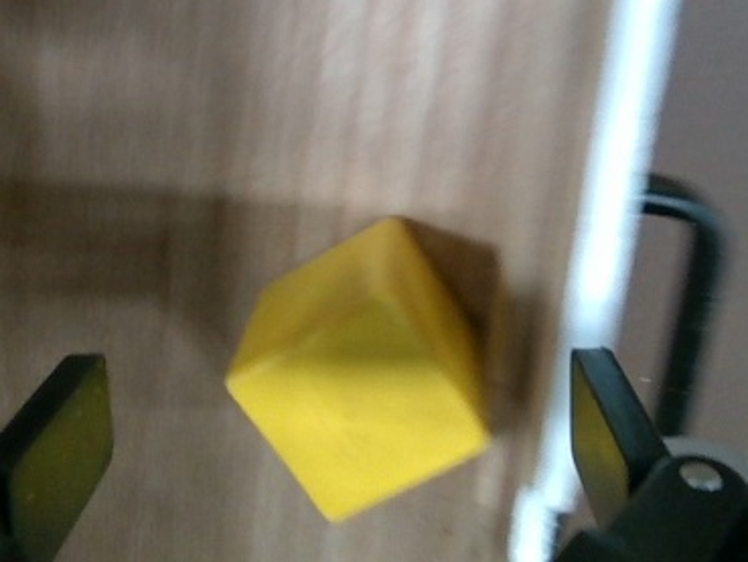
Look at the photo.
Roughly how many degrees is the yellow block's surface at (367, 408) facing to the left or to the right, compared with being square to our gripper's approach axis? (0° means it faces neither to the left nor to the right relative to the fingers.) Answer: 7° left
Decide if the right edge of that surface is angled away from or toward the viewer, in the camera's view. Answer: Toward
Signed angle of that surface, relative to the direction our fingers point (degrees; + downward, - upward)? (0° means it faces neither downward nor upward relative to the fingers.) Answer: 8
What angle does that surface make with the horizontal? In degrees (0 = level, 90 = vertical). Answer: 3°
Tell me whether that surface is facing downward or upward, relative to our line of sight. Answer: Down
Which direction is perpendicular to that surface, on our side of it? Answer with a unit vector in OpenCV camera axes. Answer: (-0.13, 0.48, -0.87)
